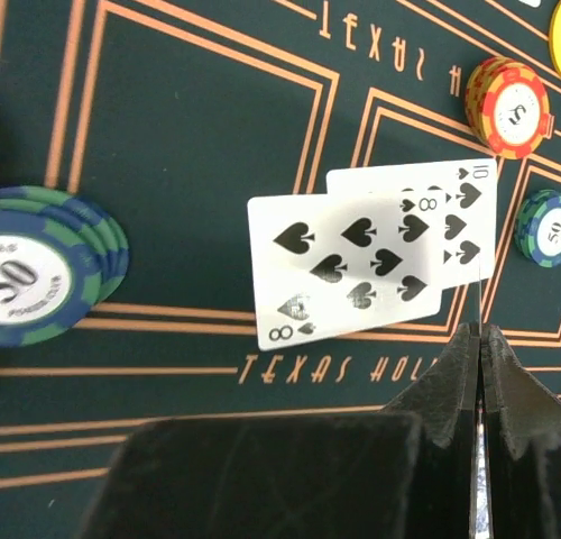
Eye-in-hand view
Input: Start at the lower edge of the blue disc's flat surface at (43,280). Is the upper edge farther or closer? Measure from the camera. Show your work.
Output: Normal (right, down, forward): (0.31, 0.27, -0.91)
Result: closer
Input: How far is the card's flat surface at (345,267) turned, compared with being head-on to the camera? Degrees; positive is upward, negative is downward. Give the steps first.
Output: Normal (right, down, forward): (0.27, 0.28, -0.92)
Result: -17
